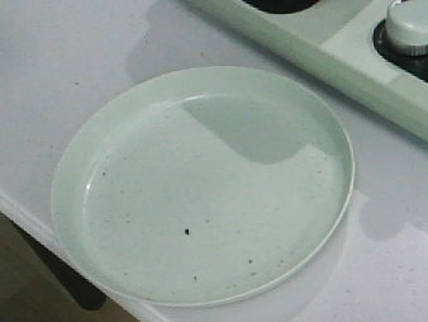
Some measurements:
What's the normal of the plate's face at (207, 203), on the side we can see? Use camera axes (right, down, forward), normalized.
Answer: [-0.22, -0.62, -0.75]
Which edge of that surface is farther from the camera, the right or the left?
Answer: the left edge
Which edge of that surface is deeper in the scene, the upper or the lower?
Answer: the upper edge
